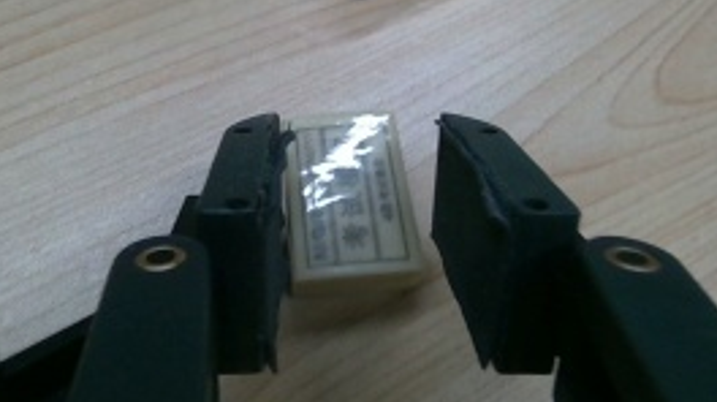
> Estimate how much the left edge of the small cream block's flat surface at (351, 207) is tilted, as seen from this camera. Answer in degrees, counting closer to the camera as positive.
7
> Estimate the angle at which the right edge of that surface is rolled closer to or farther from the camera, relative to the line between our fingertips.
2° farther.
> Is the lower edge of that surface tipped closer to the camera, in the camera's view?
Yes.
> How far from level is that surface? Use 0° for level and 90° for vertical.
2°.
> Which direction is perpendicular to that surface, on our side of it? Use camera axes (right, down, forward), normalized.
(0.12, -0.43, -0.90)
